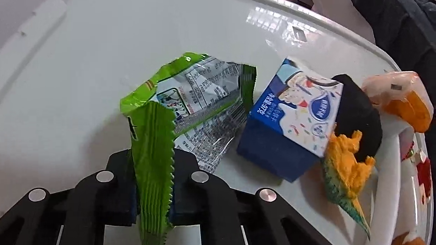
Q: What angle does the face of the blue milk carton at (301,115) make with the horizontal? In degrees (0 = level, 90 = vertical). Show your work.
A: Normal (right, down, forward): x=0.09, y=-0.47, z=-0.88
Up: x=0.31, y=-0.46, z=-0.83
Result: 13 deg.
